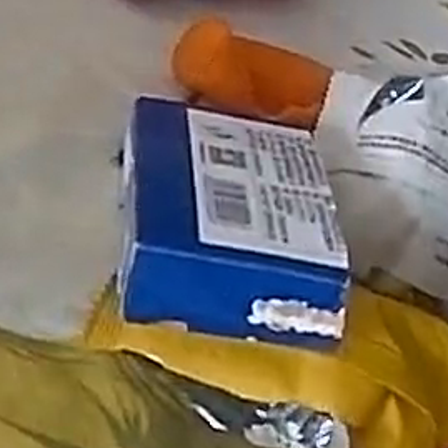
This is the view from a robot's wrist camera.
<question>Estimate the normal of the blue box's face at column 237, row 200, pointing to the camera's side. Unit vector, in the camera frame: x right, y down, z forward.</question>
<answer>(0.20, -0.84, -0.51)</answer>
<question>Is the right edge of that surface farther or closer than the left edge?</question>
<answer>Farther.</answer>
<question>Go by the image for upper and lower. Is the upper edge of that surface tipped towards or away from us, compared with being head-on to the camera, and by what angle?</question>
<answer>Away by 60°.</answer>
